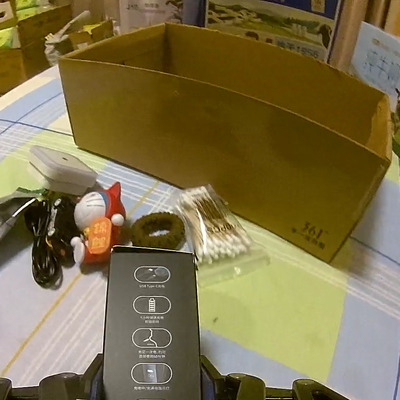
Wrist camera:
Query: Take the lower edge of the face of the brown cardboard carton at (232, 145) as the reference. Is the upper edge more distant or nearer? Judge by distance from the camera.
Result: Nearer.
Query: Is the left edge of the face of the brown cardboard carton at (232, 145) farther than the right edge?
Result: Yep.
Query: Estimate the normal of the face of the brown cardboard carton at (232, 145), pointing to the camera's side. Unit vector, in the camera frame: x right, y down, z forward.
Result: (-0.49, 0.58, -0.65)
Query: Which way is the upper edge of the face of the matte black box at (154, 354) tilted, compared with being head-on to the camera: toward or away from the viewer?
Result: Away.
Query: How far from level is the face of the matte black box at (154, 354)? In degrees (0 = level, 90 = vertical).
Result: 3 deg.
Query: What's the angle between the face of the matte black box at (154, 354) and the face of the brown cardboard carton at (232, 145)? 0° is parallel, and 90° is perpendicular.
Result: 88 deg.
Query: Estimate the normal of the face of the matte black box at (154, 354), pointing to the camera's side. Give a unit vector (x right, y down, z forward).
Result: (0.14, -0.71, -0.69)
